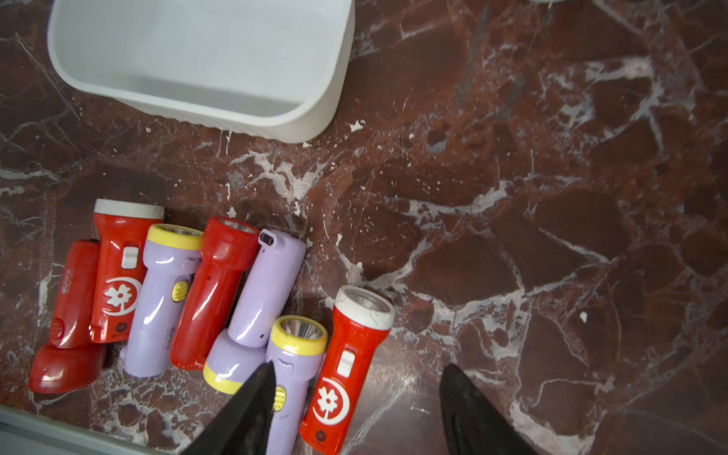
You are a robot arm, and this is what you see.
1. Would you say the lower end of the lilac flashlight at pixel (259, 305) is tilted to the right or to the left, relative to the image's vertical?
left
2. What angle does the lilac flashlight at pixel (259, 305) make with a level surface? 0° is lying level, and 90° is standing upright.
4 deg
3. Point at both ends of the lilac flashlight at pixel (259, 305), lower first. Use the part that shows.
(218, 390) and (291, 236)
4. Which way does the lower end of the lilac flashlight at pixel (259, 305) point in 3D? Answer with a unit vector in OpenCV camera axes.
(-0.43, 0.89, -0.10)
